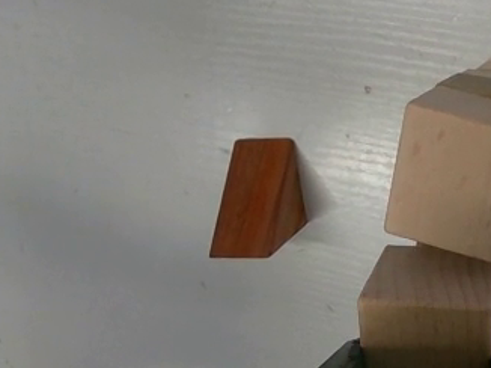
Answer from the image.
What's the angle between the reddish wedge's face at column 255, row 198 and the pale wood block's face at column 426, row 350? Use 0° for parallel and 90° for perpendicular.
48°.
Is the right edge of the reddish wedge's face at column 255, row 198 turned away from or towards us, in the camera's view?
Towards us.
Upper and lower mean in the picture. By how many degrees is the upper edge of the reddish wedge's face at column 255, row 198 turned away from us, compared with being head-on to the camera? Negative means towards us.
30
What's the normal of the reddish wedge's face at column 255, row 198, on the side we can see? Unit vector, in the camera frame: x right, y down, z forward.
[-0.41, -0.48, -0.78]
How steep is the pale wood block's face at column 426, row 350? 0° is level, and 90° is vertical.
5°.
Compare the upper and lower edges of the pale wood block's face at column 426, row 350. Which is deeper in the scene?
The lower edge.
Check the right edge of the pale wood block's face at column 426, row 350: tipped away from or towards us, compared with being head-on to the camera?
Towards us.
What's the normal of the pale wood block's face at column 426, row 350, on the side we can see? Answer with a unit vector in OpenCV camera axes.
[-0.41, 0.33, -0.85]
